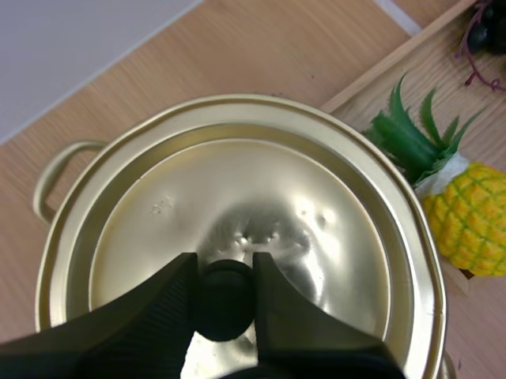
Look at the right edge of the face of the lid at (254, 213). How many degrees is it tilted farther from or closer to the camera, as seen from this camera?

3° closer

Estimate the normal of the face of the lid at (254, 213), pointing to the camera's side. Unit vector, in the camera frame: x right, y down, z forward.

[-0.06, -0.07, -1.00]

